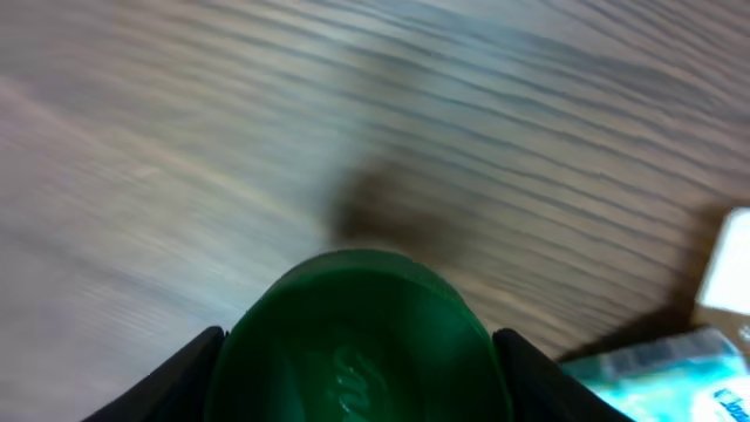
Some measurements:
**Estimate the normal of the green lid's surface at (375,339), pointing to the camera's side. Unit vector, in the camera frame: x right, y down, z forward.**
(-0.01, 0.14, -0.99)

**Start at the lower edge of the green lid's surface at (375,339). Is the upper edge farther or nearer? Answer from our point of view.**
nearer

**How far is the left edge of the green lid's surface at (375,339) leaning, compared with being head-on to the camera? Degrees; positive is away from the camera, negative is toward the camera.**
1

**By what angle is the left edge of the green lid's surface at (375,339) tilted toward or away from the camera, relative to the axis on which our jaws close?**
1 degree away

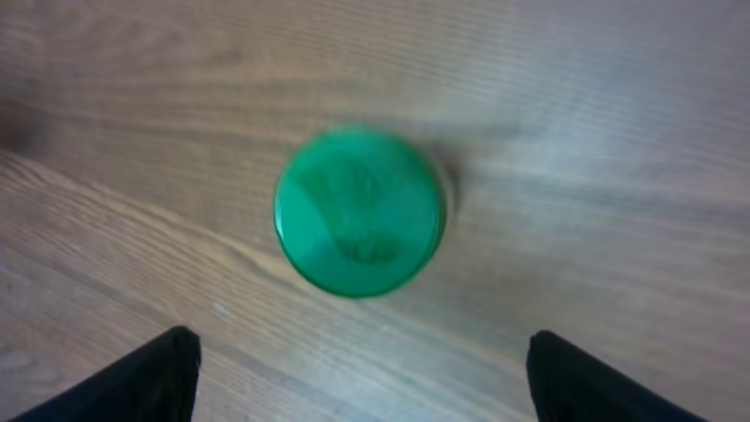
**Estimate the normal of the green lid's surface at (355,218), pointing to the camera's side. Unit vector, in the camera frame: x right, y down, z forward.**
(-0.22, 0.07, -0.97)

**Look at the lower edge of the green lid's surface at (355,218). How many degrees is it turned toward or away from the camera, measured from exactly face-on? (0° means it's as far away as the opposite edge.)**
5 degrees away

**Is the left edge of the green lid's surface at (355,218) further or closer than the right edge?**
further

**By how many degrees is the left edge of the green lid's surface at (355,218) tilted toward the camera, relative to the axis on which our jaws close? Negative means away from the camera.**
-13

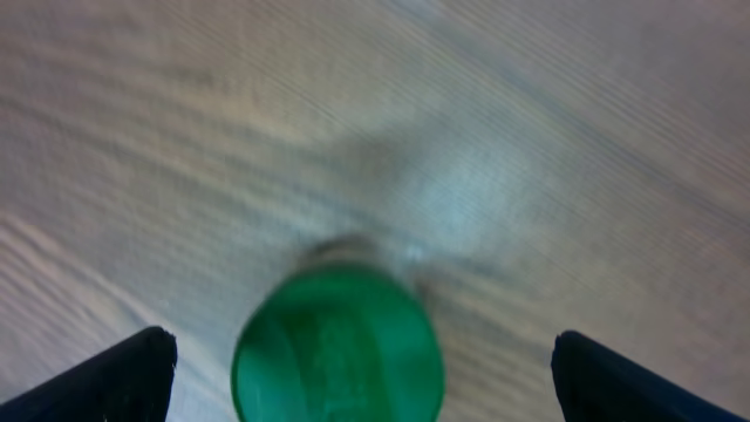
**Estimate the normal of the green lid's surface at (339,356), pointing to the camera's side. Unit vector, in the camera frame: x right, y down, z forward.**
(0.06, -0.01, -1.00)

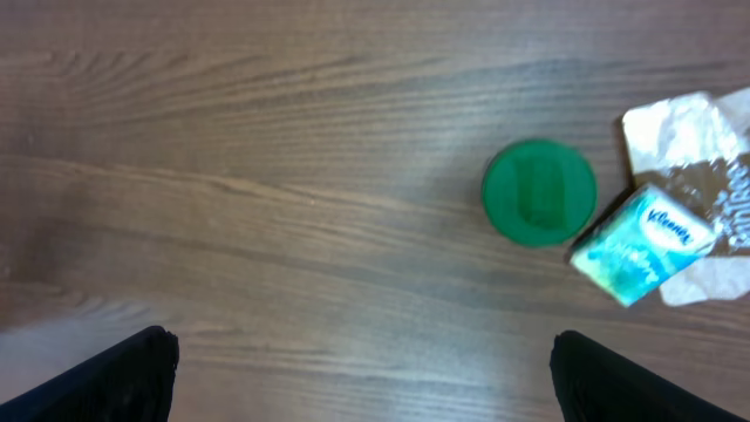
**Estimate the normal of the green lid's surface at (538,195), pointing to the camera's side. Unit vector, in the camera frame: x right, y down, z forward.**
(-0.28, 0.17, -0.95)

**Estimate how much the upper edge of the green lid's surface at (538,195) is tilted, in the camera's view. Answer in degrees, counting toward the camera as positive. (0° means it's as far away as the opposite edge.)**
7

